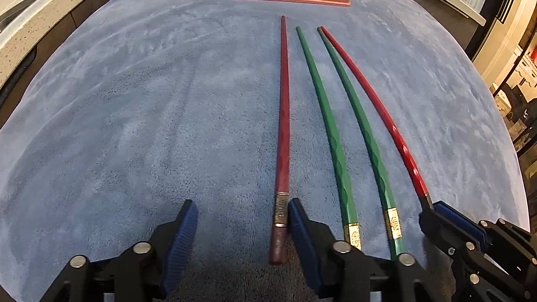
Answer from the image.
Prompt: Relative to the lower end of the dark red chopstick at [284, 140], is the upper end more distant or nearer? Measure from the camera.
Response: More distant.

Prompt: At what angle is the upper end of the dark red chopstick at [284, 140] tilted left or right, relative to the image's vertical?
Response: 2° right.

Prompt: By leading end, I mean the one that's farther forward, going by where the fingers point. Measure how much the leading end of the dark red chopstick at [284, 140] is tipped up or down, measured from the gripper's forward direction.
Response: 43° up.

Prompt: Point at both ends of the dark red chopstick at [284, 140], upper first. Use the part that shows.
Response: [282, 16] and [276, 265]

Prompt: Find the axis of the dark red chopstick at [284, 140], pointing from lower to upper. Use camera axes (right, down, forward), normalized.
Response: (0.06, -0.86, 0.50)

